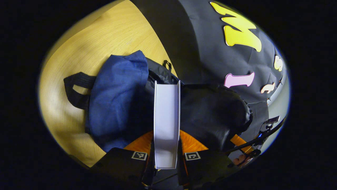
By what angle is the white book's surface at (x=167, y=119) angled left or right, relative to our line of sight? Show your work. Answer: Normal (right, down, forward): x=-0.01, y=-0.23, z=-0.97
Result: Left by 1°
